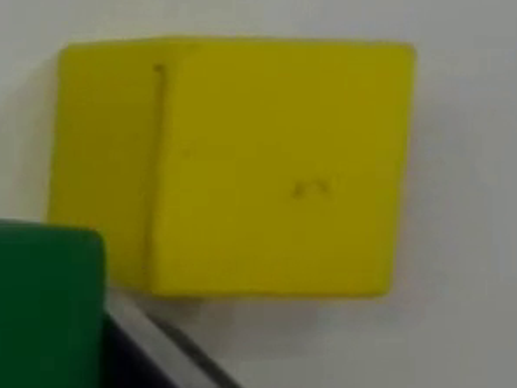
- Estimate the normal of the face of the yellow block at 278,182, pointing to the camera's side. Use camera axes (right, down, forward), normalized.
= (0.52, 0.05, -0.85)
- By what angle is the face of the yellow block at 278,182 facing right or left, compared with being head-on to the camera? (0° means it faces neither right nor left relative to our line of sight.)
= 32 deg right
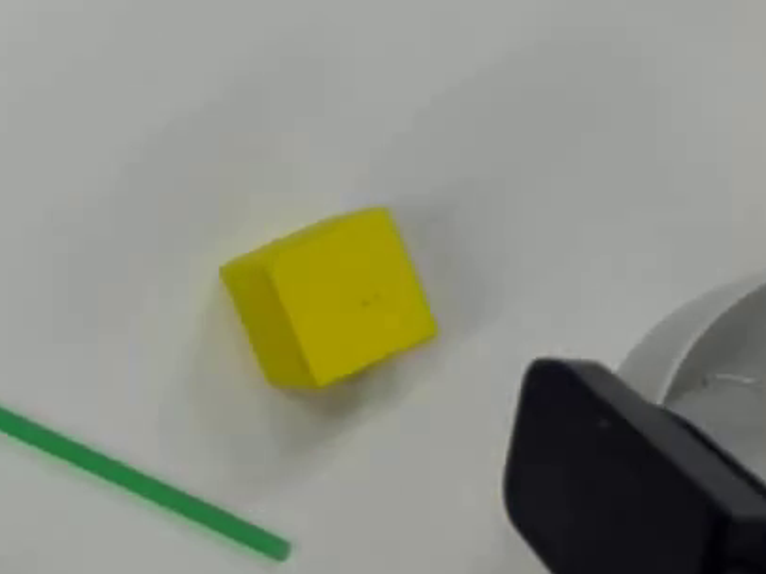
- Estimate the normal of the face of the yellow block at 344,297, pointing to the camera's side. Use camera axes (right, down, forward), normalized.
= (0.36, -0.06, -0.93)
